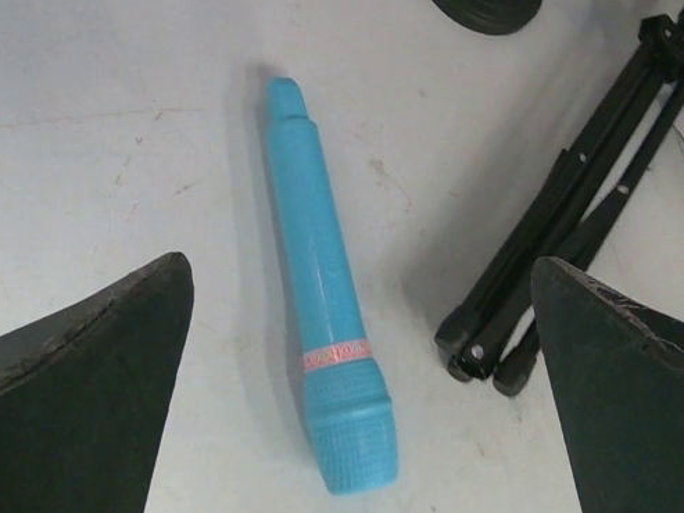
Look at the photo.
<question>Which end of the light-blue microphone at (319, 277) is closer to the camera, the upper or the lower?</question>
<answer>Lower.</answer>
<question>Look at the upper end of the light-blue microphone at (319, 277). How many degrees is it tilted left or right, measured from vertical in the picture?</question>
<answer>12° left.</answer>
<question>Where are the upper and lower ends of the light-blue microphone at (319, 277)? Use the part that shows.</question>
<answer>(278, 77) and (364, 490)</answer>
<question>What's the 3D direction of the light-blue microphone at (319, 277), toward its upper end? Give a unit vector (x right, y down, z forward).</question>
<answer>[-0.21, -0.94, 0.28]</answer>
